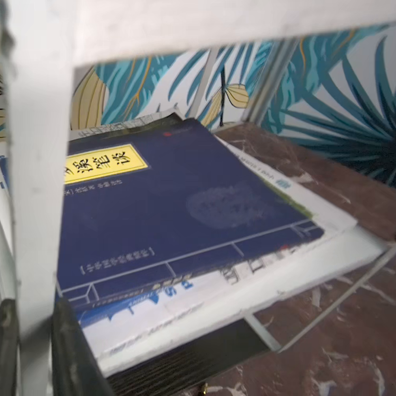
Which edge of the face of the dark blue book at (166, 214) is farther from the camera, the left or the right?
right
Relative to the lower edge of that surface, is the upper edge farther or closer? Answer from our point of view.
farther
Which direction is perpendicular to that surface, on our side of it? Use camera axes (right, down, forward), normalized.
(0.34, -0.70, -0.62)
